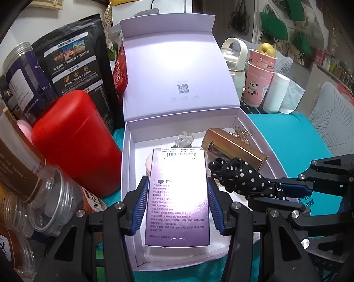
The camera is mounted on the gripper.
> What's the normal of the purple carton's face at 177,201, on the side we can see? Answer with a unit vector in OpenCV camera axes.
(0.03, -0.59, -0.81)
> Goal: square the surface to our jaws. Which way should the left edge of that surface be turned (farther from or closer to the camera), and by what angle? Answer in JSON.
{"turn": "farther", "degrees": 1}
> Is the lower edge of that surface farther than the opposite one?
no
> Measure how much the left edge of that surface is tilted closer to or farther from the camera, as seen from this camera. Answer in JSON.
{"direction": "closer", "degrees": 2}
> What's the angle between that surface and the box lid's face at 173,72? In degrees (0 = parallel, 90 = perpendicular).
30°
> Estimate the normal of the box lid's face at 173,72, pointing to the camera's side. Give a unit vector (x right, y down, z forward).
(0.09, -0.10, -0.99)
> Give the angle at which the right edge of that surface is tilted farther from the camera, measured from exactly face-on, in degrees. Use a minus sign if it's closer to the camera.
5
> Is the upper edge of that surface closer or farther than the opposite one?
farther
